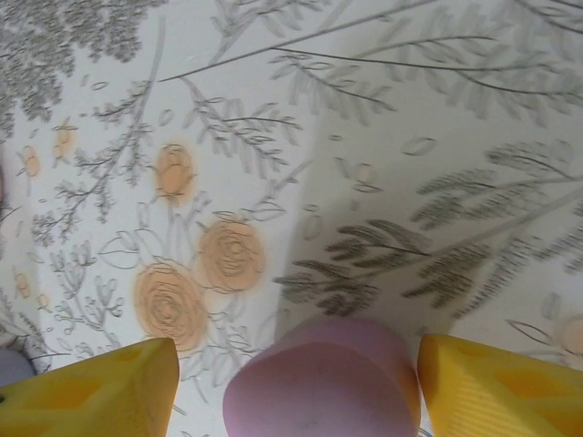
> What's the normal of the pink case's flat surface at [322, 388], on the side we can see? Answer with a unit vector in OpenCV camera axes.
x=-0.37, y=0.02, z=-0.93
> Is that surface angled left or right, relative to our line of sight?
left
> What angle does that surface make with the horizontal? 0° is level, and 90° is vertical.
8 deg
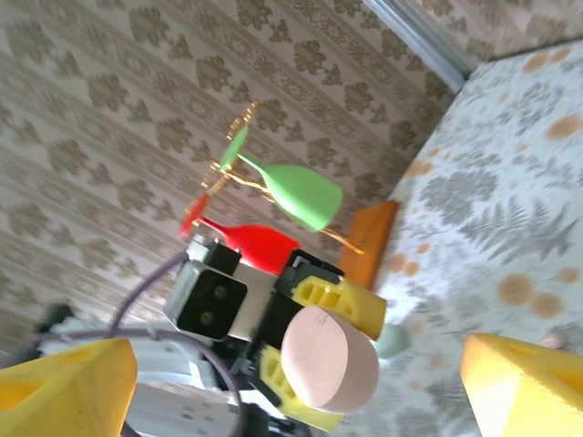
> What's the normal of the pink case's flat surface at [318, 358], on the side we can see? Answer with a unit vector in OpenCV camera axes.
x=-0.78, y=-0.47, z=-0.42
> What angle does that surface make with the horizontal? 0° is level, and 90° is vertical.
6 deg
